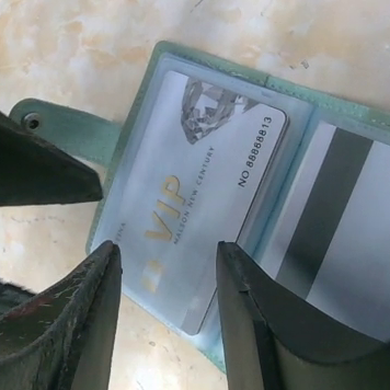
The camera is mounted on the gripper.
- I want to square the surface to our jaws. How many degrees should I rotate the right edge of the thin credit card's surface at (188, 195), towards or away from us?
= Turn it 38° away from us
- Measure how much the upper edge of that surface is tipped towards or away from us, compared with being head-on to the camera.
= 3° away from us
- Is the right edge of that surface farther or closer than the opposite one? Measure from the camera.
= Closer
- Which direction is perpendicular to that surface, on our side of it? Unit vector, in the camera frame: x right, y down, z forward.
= x=-0.59, y=-0.04, z=-0.81
